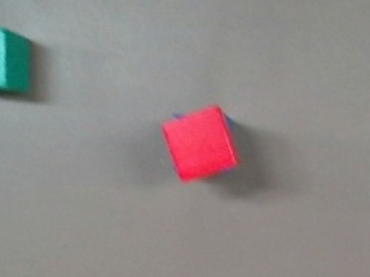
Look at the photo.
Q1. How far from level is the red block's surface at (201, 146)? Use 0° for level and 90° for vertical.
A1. 7°

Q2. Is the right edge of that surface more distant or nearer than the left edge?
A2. nearer

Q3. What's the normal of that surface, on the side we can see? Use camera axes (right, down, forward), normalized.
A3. [-0.22, 0.09, -0.97]

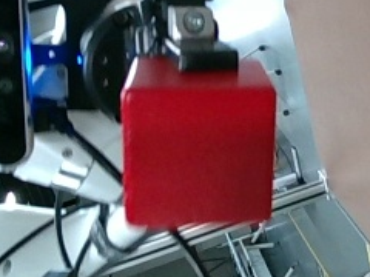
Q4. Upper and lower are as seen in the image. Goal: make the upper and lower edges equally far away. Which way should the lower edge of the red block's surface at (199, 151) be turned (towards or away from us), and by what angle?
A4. turn it towards us by 18°

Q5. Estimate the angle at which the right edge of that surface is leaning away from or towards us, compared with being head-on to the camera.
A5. away by 3°

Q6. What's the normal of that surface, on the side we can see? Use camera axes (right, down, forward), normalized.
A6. [0.03, 0.29, -0.96]

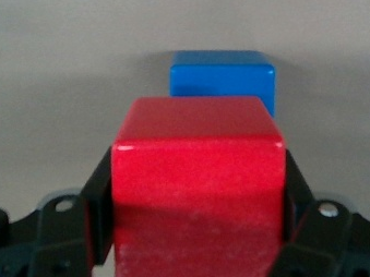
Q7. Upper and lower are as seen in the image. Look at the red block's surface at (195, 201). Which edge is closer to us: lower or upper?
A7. upper

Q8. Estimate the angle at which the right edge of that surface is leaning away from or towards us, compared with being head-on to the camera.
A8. towards by 1°

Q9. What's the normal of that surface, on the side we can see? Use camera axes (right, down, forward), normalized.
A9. [-0.04, 0.30, -0.95]

